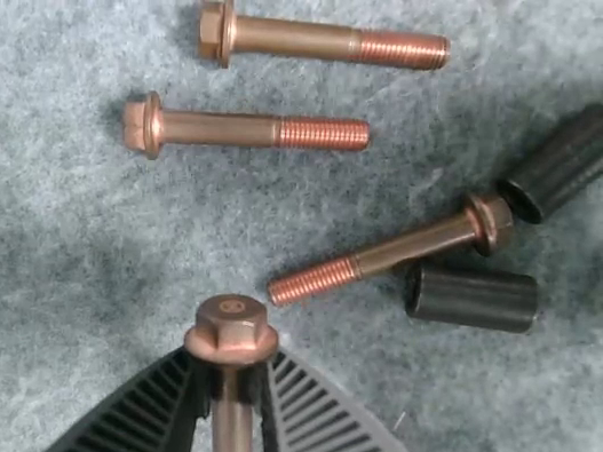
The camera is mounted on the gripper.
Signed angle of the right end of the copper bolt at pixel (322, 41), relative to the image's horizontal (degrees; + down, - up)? 6
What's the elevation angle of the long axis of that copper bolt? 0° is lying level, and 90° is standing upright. 6°
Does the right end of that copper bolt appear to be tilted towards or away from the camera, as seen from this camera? Away
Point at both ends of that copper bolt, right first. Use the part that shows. (449, 55) and (200, 28)
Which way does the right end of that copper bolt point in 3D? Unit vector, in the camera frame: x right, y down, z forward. (0.98, 0.10, 0.15)
